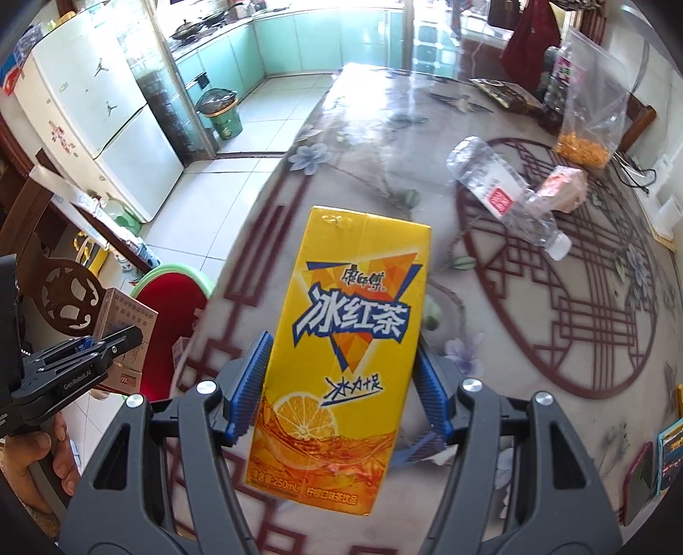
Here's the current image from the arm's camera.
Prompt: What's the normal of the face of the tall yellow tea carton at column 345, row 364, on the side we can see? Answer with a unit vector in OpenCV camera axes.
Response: (-0.03, -0.29, -0.96)

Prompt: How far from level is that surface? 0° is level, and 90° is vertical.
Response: 9 degrees

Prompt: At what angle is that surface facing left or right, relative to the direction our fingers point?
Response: 3 degrees left

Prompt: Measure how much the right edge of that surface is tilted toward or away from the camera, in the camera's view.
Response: 1 degree toward the camera

